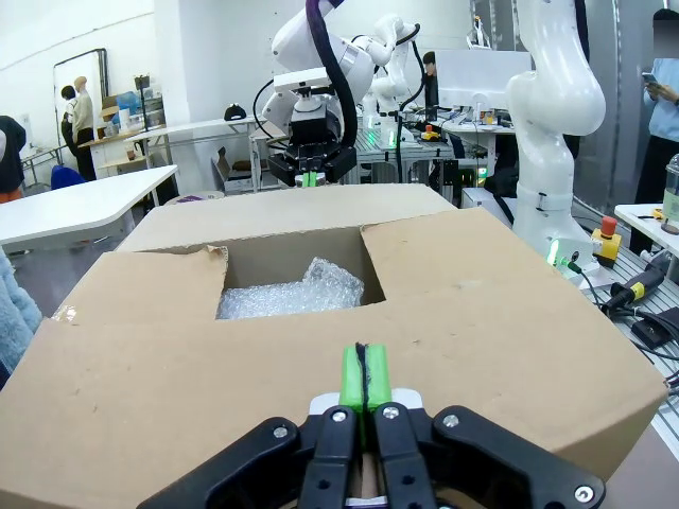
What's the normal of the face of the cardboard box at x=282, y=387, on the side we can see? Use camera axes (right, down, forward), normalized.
[-0.05, -0.90, -0.42]
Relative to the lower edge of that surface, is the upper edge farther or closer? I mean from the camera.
Farther
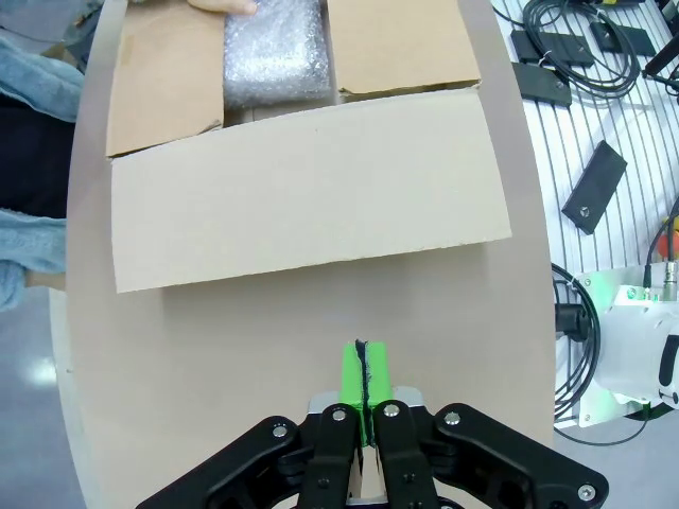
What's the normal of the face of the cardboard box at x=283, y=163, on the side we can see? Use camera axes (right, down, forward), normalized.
[-0.11, -0.13, -0.99]
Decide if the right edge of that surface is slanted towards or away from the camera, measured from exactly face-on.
Towards the camera
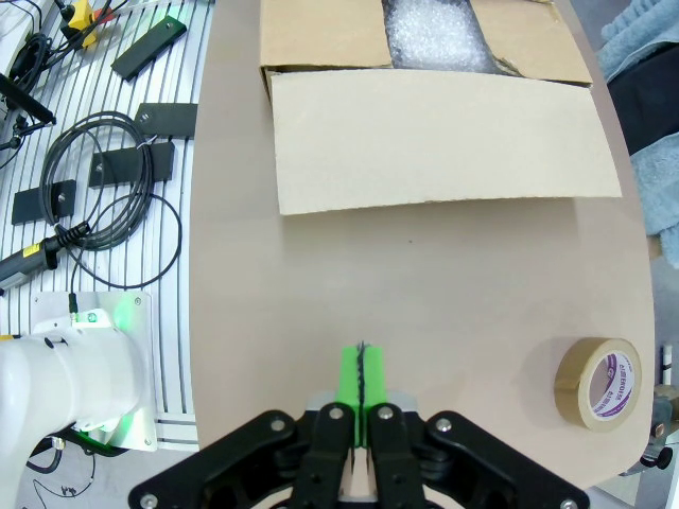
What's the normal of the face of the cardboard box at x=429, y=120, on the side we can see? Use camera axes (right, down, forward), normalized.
[0.05, -0.15, -0.99]
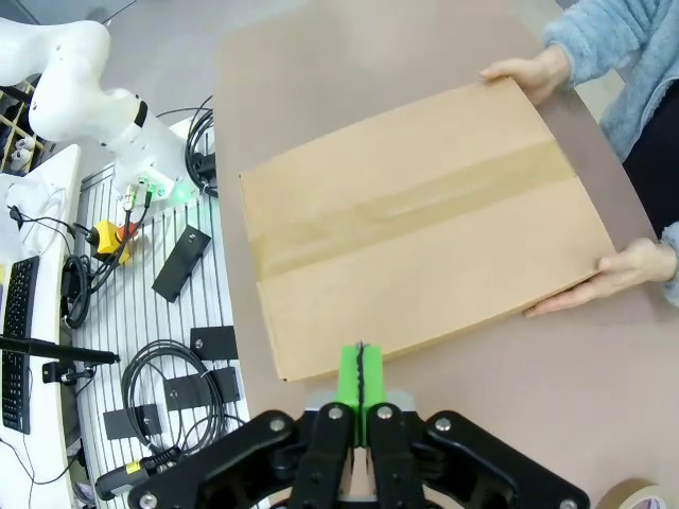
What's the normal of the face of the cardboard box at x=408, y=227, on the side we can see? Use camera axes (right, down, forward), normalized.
[-0.22, -0.31, -0.93]
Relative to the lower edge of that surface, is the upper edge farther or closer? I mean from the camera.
Farther
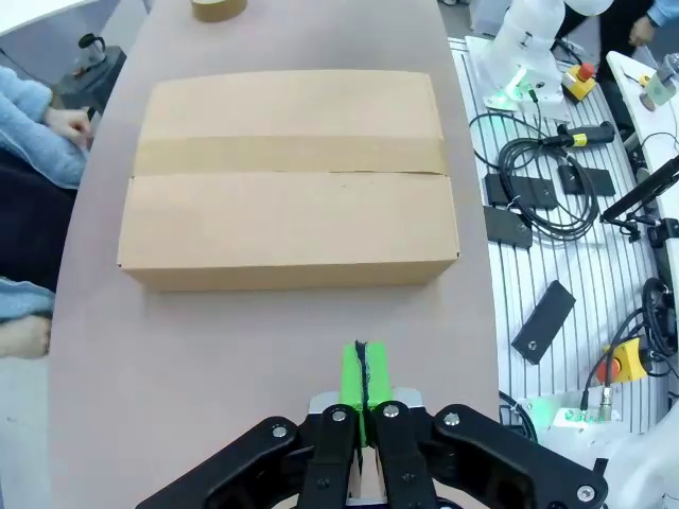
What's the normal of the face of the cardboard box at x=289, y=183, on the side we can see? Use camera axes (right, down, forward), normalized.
[0.05, -0.32, -0.95]
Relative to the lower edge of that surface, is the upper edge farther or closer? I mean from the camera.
Farther
